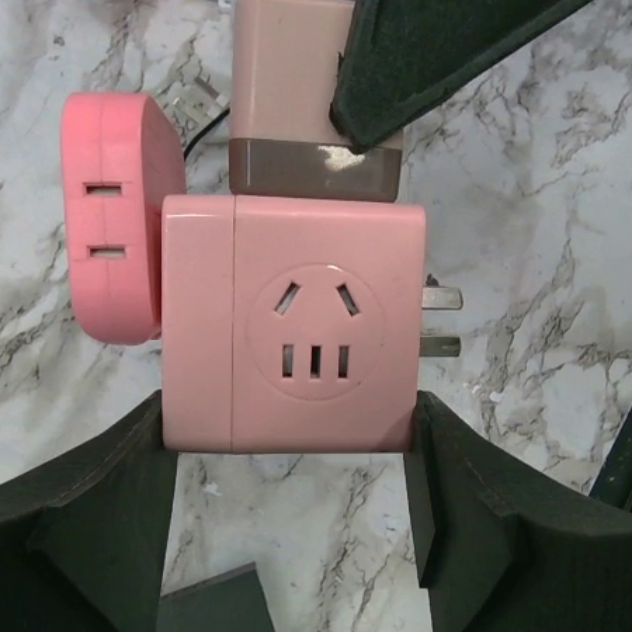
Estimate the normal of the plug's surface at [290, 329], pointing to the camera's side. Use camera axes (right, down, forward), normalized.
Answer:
[0.10, 0.06, -0.99]
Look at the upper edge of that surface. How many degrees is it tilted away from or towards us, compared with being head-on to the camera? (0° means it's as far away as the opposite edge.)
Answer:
Towards us by 5°
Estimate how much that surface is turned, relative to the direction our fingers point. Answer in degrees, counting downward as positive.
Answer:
-45
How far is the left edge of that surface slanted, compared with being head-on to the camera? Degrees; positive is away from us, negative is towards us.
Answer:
-3
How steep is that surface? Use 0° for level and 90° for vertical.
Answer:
20°
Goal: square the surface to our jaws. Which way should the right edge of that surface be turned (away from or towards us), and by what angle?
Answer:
Turn it towards us by 7°
